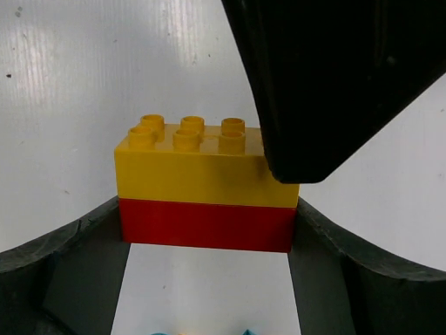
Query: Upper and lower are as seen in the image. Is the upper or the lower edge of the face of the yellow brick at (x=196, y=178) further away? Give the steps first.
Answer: Normal (right, down, forward): [-0.05, 0.43, -0.90]
Result: the lower edge
